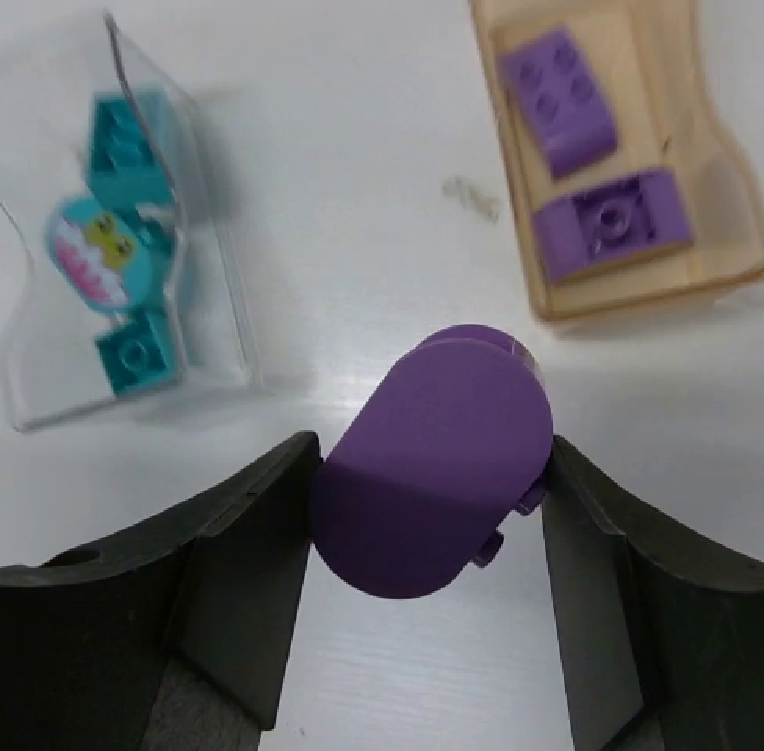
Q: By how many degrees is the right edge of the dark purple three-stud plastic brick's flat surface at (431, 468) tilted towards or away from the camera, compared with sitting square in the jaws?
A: 5 degrees towards the camera
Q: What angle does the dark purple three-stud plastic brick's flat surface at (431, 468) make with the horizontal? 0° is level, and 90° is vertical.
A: 9 degrees
